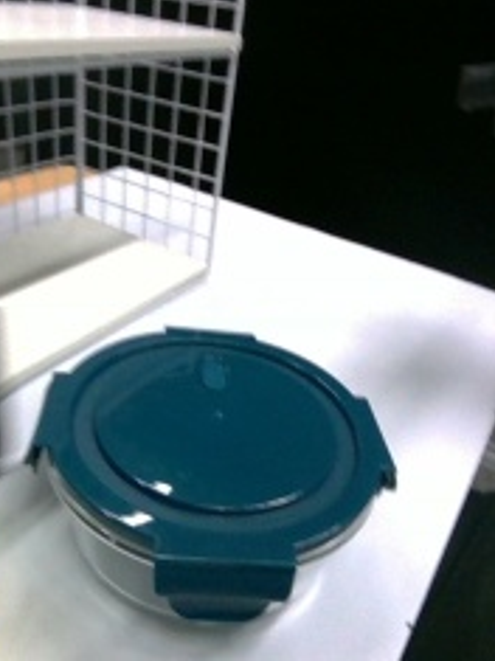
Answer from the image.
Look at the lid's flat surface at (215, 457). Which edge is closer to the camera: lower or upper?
Lower

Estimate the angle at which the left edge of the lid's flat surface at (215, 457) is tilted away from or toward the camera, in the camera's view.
Toward by 10 degrees

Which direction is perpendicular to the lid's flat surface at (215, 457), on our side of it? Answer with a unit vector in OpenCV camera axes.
[0.15, -0.84, -0.52]

